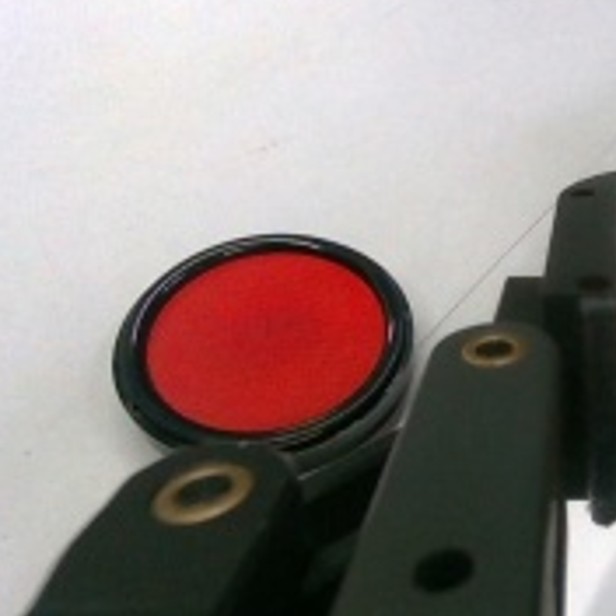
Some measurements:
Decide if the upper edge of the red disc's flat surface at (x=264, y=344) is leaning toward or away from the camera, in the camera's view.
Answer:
Away from the camera
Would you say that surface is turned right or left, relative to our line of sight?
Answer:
Left
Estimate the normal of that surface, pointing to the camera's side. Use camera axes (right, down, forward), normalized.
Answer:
[-0.13, -0.60, -0.79]
